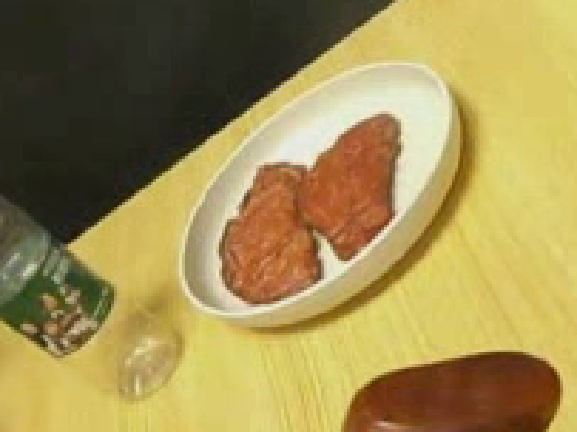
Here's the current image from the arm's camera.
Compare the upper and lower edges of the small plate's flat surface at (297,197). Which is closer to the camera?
lower
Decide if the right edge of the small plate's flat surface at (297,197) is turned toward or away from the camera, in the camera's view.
toward
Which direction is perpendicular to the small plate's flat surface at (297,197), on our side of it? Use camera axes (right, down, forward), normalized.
(-0.62, -0.58, -0.53)
